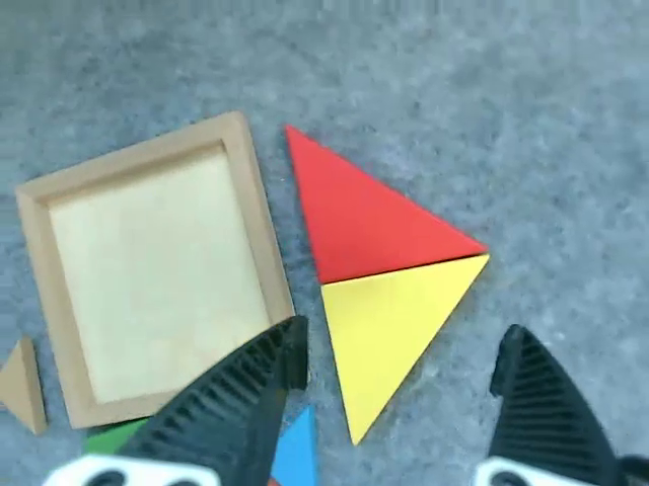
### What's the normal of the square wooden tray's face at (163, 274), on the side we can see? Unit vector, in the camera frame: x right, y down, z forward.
(-0.26, 0.04, -0.97)

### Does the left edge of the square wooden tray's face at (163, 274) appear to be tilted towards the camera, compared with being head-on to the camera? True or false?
false

